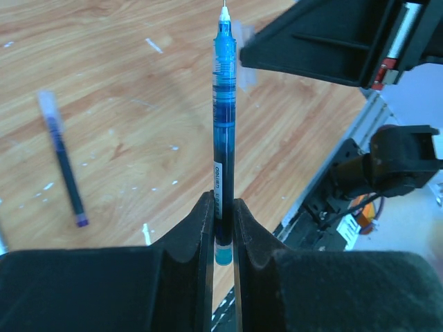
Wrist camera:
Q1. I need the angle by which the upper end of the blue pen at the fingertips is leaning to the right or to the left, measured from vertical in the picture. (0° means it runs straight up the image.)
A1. 1 degree right

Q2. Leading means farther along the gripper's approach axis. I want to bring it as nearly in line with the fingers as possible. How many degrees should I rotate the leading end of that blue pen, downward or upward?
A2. turn it 62 degrees down

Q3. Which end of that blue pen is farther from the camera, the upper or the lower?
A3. lower

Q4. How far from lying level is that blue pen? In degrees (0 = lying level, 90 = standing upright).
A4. 35 degrees

